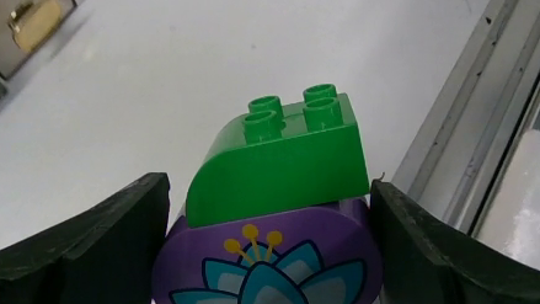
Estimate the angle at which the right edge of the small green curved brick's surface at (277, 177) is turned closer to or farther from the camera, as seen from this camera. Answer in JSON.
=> {"direction": "closer", "degrees": 2}
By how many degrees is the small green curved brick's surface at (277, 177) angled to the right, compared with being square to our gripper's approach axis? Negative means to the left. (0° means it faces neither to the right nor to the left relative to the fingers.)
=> -1
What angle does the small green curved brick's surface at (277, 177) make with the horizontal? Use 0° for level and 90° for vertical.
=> 31 degrees
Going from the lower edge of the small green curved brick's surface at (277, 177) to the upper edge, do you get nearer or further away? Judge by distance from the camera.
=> nearer
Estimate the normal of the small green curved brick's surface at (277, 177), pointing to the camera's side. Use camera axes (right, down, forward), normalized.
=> (-0.05, 0.21, -0.98)
